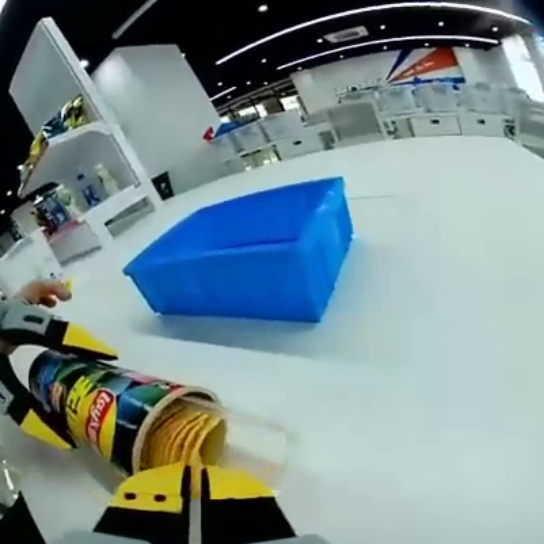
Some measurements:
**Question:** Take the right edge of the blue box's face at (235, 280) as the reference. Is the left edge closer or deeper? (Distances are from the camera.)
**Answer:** deeper

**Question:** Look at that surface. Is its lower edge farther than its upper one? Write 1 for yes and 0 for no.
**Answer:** 1

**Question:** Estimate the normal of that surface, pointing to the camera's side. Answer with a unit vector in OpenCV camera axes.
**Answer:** [-0.35, 0.63, -0.70]

